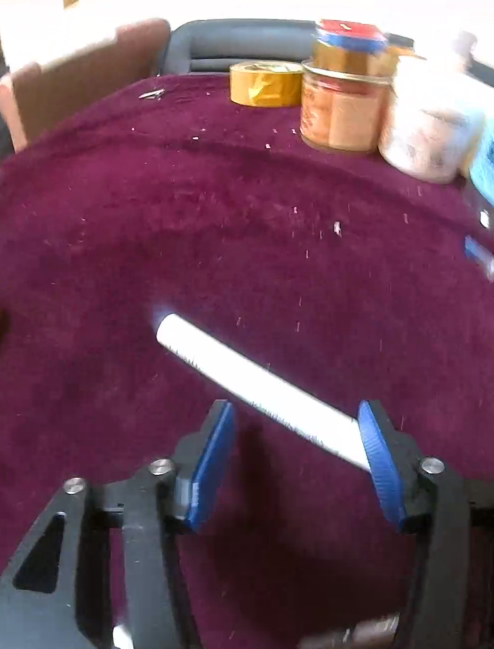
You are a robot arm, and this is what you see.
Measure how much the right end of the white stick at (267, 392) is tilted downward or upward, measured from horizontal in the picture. 32° downward
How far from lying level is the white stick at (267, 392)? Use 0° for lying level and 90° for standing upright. 1°
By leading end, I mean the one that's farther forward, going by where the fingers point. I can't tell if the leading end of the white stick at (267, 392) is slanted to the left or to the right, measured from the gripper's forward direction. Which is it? to the left
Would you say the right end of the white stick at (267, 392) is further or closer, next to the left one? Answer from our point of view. closer
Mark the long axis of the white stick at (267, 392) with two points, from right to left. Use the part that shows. (377, 456) and (161, 321)
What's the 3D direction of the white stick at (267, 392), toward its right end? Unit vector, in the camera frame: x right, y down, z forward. (0.80, 0.48, -0.36)
